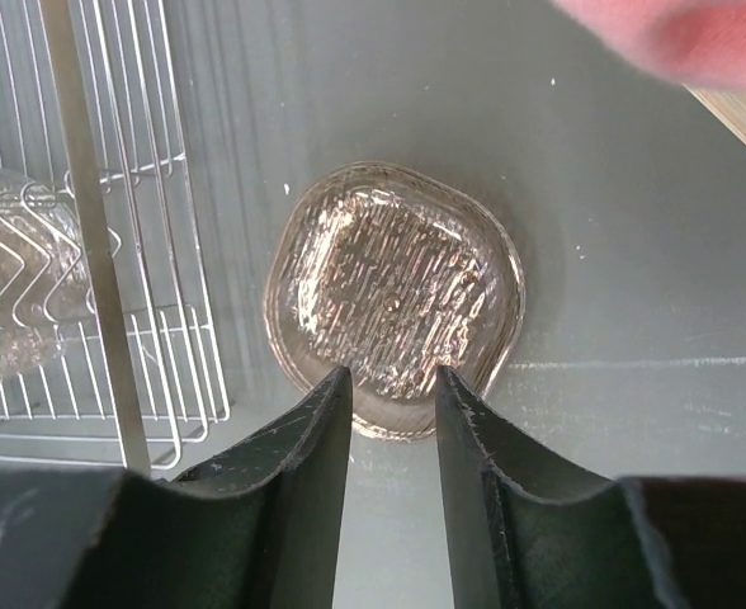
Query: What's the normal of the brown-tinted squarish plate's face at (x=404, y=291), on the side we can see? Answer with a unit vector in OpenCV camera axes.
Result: (-0.43, 0.13, -0.89)
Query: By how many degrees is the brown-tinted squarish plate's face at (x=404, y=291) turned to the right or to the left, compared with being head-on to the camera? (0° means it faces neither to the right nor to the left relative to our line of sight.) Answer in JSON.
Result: {"direction": "left", "degrees": 22}
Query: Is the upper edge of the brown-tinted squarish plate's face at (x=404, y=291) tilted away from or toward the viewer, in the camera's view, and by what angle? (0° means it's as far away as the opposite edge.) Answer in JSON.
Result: {"direction": "toward", "degrees": 7}
